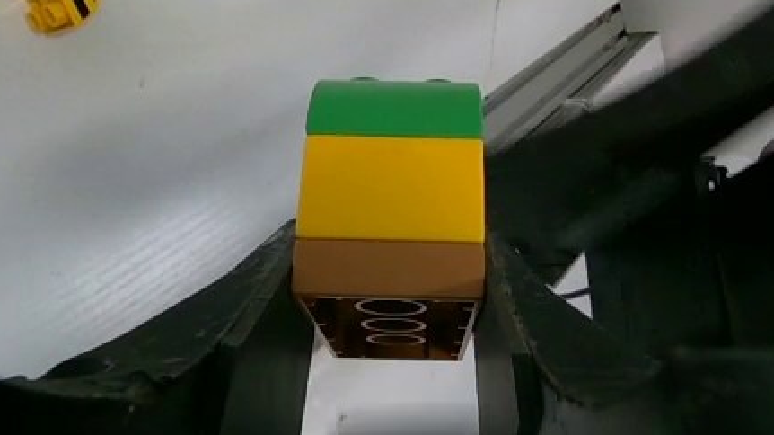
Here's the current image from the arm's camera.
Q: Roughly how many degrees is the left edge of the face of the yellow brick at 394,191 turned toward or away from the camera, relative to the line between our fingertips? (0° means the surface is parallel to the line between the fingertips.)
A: 0°
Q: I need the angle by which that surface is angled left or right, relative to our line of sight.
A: 2° left
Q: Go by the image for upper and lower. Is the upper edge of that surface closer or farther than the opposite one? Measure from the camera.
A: farther
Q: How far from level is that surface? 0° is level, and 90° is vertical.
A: 54°
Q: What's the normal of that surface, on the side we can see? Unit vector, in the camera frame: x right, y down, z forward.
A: x=-0.05, y=-0.37, z=-0.93
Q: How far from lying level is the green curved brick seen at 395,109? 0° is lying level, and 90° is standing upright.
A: 51°
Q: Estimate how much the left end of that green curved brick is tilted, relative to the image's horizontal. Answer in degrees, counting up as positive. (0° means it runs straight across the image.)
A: 1
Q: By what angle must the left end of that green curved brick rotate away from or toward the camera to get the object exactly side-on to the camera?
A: turn it 4° toward the camera
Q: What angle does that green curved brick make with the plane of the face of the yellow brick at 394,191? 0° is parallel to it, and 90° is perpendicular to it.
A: 1°
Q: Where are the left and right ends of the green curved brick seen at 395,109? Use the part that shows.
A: 307,108 and 482,110
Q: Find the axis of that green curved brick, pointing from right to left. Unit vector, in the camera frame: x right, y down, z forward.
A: x=-1.00, y=-0.02, z=0.07
